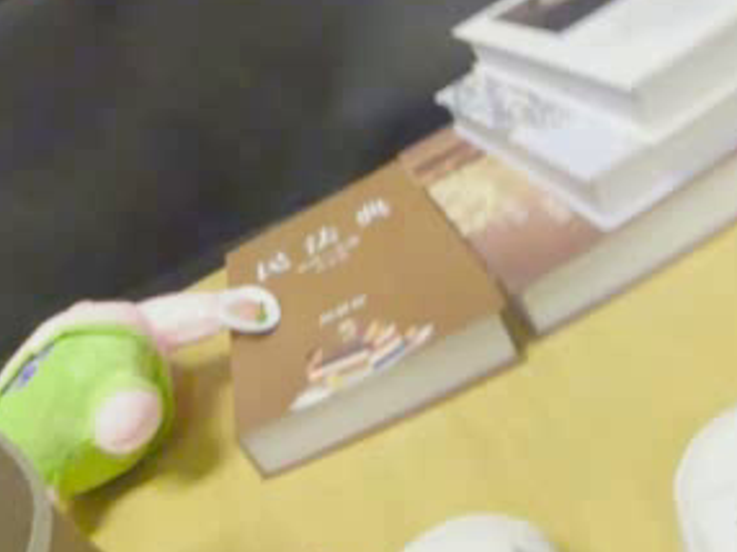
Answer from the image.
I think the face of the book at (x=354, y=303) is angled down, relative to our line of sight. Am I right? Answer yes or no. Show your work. Normal (right, down, forward): x=-0.43, y=-0.77, z=-0.47
Result: No.
